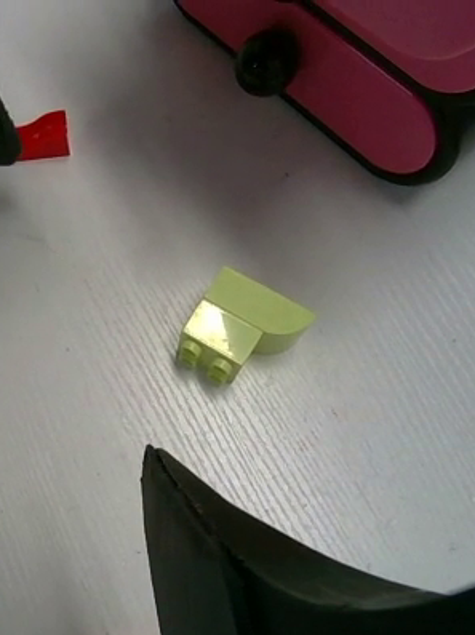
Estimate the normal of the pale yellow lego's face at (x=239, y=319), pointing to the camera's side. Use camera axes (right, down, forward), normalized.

(0.13, -0.34, -0.93)

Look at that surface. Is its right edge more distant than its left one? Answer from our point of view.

Yes

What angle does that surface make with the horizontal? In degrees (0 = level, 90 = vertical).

1 degree

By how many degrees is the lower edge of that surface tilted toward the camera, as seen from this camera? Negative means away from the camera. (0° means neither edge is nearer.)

20

